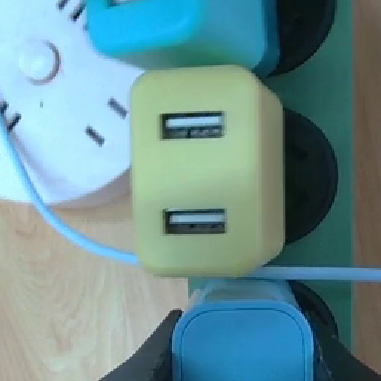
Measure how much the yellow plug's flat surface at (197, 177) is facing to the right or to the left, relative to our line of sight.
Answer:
16 degrees left
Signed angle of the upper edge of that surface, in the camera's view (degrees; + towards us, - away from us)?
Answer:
-4
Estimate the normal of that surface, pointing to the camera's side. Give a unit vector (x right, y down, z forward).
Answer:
(-0.29, -0.04, -0.95)
